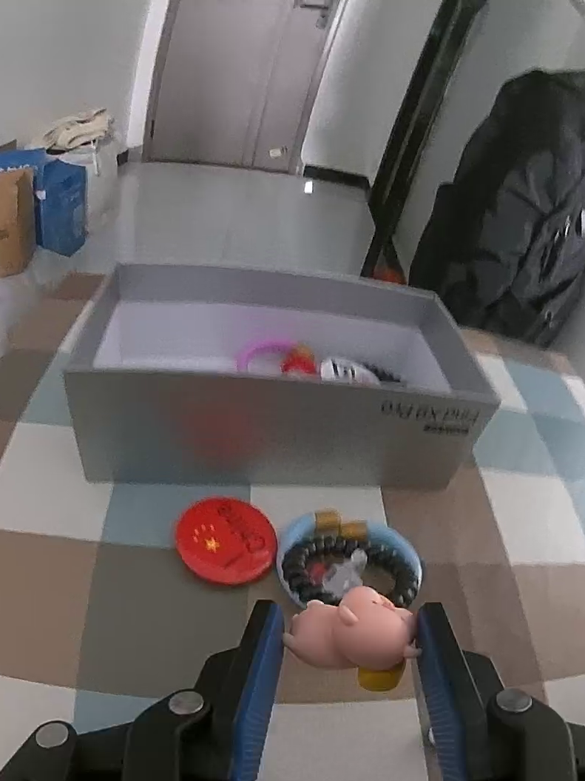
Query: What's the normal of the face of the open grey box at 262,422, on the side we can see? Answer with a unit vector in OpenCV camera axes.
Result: [0.10, 0.64, -0.76]
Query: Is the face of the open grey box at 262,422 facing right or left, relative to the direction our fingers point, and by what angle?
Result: Right by 13 deg
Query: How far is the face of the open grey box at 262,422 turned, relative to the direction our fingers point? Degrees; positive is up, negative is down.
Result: -39
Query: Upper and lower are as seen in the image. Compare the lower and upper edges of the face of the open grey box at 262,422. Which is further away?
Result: Lower
